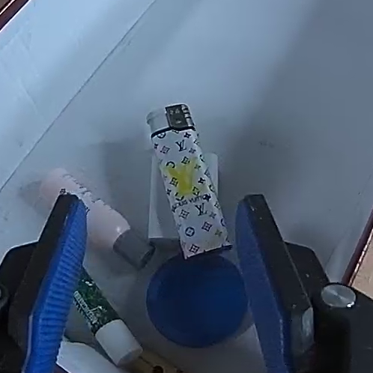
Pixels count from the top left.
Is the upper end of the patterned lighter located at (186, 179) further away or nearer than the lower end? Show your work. Ends: upper (165, 106); lower (207, 252)
Axis, lower to upper (right, down, forward): [-0.26, -0.90, 0.35]
Result: further away
